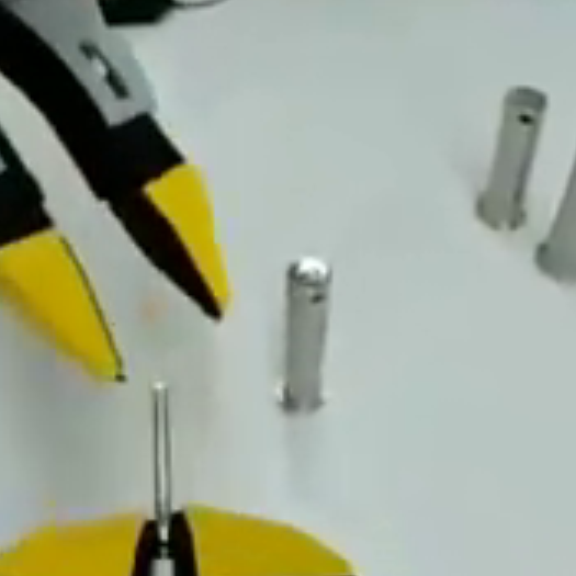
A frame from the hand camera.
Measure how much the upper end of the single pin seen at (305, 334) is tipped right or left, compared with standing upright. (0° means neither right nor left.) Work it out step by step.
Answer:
Ends: upper (309, 258); lower (299, 410)
Axis, lower to upper (right, down, forward): x=0.02, y=-0.71, z=-0.70
Up: x=0.01, y=-0.69, z=-0.73
Result: 0°
